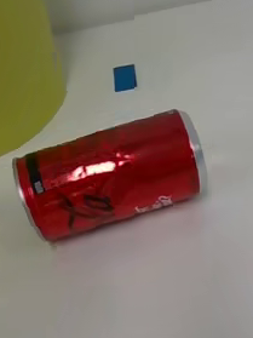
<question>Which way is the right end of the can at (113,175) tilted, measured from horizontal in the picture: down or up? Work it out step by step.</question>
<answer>Ends: right (200,145); left (24,207)
Result: up</answer>
